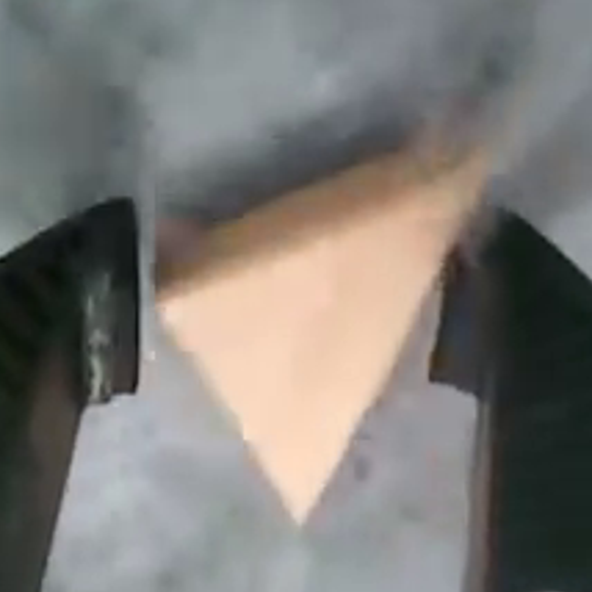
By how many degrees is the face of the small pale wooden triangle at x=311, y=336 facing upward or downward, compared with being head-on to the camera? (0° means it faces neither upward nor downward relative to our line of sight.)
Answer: Down by 40 degrees.
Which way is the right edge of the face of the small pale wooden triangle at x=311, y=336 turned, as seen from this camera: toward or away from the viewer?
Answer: Away.
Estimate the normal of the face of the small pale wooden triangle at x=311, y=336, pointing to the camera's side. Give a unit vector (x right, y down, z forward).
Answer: [0.12, 0.62, -0.78]
